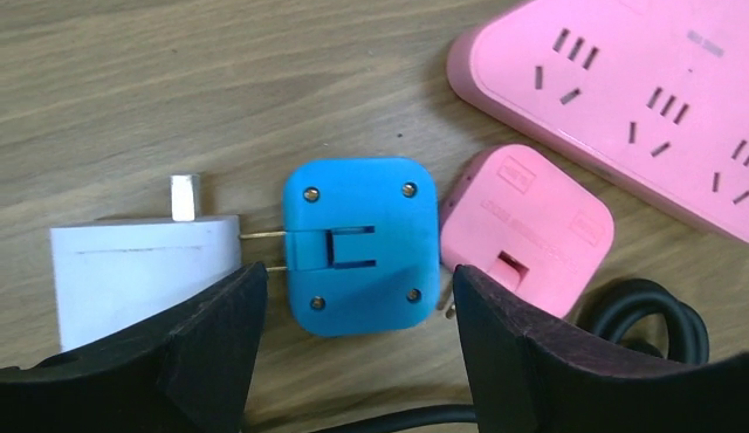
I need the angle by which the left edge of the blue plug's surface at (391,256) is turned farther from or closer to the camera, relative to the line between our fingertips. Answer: closer by 9 deg
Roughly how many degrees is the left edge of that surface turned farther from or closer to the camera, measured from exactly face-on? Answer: closer by 11 deg
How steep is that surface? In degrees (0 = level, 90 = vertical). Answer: 1 deg
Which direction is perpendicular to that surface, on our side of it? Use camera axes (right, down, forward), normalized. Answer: (0.15, 0.06, -0.99)
